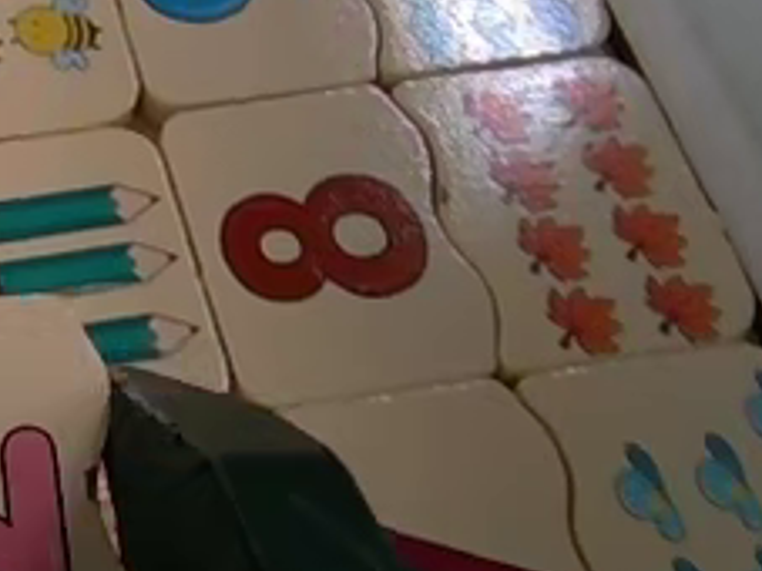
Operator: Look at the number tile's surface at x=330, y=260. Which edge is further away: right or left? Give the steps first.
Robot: Normal (right, down, forward): x=0.32, y=-0.44, z=-0.84
Result: Right
